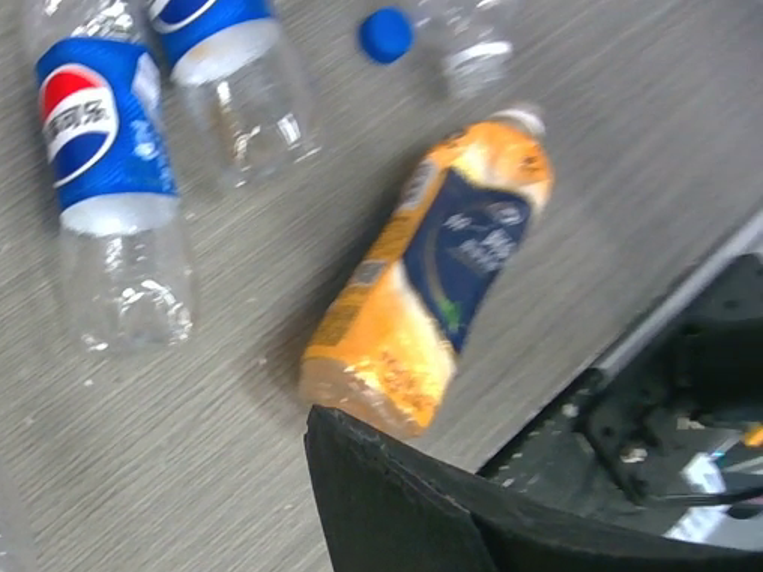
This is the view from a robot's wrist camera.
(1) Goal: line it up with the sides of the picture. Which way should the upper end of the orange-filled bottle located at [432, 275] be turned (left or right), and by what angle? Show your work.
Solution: Ends: upper [527, 104]; lower [349, 424]
Result: turn it left by 29 degrees
